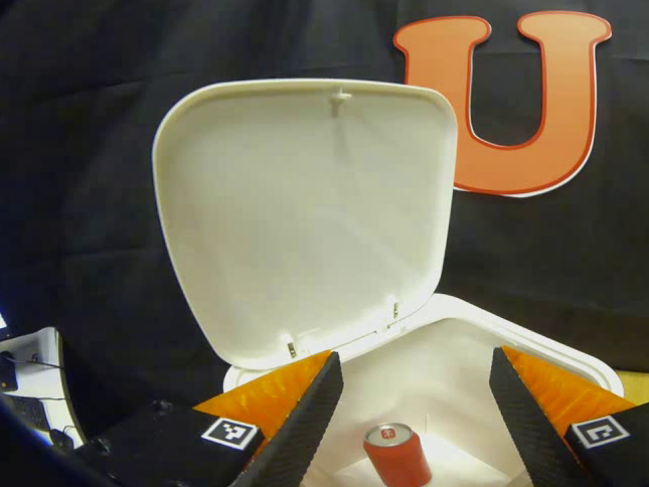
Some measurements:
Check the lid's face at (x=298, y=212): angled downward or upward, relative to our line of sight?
Down.

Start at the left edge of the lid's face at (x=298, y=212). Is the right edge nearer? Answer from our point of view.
No.

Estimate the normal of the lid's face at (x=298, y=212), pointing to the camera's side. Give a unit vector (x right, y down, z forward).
x=0.46, y=0.34, z=-0.82

